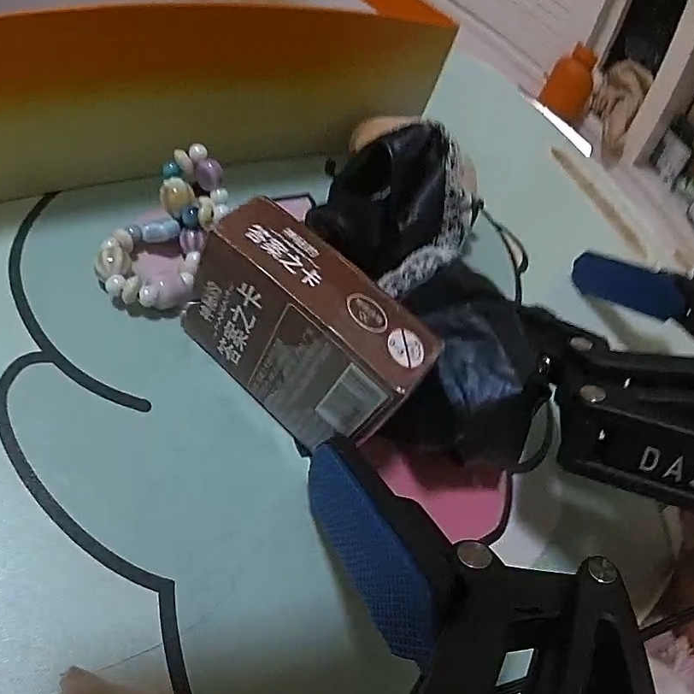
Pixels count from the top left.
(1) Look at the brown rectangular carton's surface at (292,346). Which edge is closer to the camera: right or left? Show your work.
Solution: Normal (right, down, forward): x=-0.53, y=0.53, z=-0.66
Result: right
